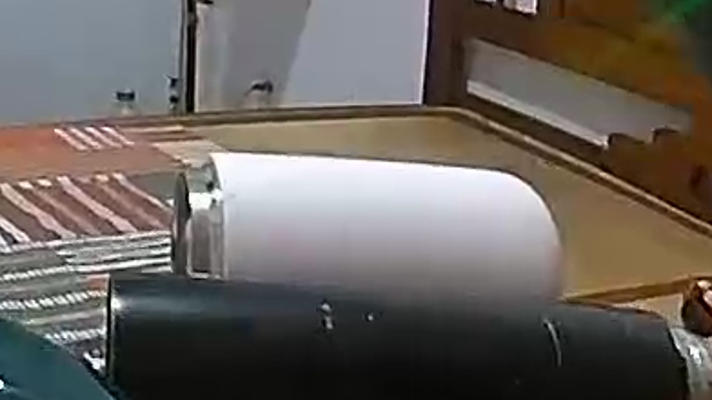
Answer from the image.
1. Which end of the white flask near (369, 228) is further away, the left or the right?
The right end.
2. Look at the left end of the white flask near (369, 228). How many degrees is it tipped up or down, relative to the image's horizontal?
Up by 4°.
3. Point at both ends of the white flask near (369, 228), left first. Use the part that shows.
(170, 215) and (566, 246)
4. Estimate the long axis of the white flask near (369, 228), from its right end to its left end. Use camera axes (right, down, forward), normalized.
x=-0.96, y=-0.05, z=-0.26
